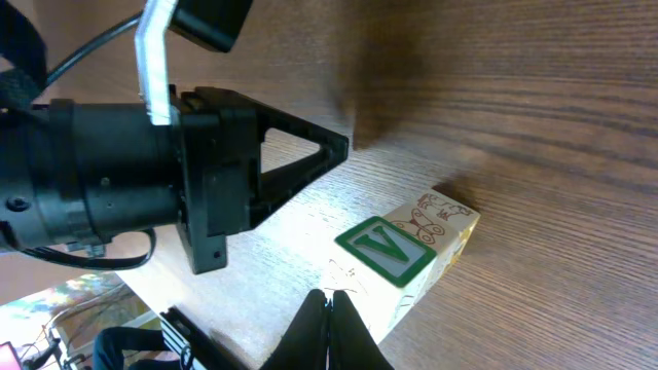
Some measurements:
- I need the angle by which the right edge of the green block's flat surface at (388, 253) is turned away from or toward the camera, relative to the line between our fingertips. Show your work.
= Normal (right, down, forward): x=0.20, y=-0.84, z=-0.50
Line between the fingertips: x=1.00, y=0.01, z=0.00
Result: Away by 11 degrees.
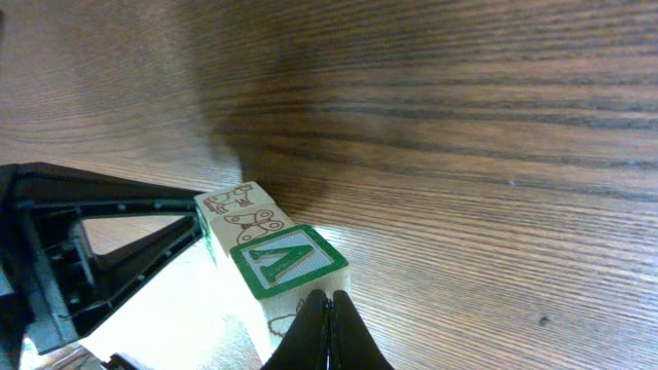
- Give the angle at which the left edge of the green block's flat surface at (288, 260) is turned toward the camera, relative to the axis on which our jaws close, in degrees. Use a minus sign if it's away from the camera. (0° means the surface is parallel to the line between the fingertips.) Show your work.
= Normal (right, down, forward): x=-0.09, y=-0.90, z=-0.42
Line between the fingertips: x=1.00, y=0.01, z=0.00
Result: -5
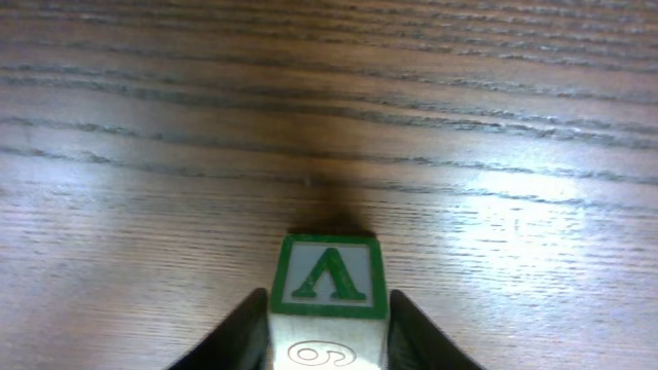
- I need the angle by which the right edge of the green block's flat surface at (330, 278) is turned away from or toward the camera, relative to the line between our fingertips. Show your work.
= Normal (right, down, forward): x=-0.03, y=-0.75, z=-0.66
Line between the fingertips: x=1.00, y=0.01, z=0.00
Result: Toward by 2 degrees.
